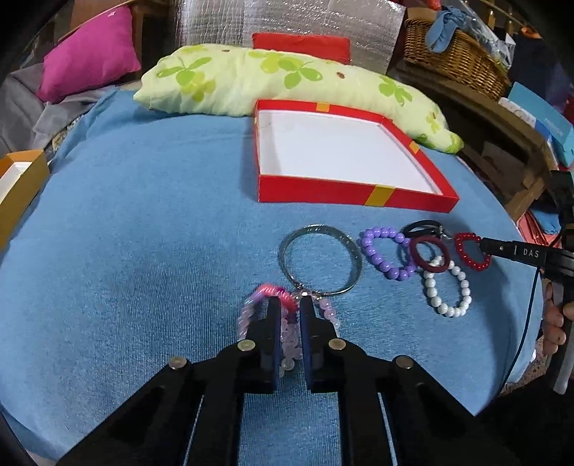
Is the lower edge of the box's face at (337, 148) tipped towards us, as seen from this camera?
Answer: Yes
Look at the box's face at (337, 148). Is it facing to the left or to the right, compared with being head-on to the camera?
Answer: To the right
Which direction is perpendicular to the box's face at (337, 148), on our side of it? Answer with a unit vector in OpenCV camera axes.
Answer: x=0.11, y=-0.63, z=-0.77
